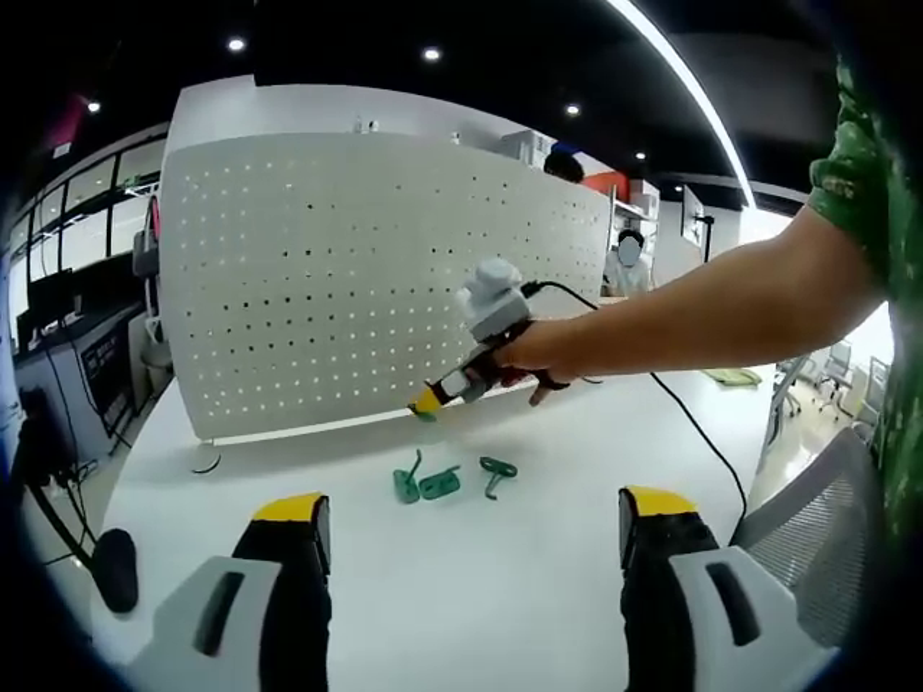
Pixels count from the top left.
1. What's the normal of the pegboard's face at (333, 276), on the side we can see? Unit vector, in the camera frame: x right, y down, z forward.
[0.49, 0.32, -0.81]
